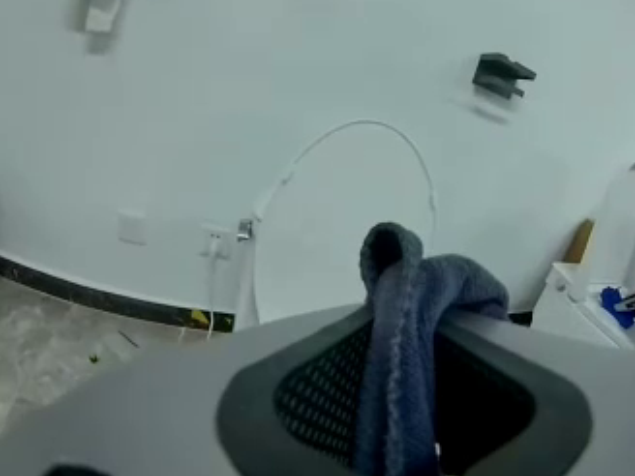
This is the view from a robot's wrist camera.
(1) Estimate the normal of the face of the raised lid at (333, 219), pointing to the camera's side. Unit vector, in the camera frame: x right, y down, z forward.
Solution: (0.15, 0.31, -0.94)
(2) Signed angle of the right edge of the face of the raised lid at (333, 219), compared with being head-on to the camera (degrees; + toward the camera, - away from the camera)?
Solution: -12
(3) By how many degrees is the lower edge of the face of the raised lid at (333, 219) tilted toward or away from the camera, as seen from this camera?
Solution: Away from the camera by 15°.
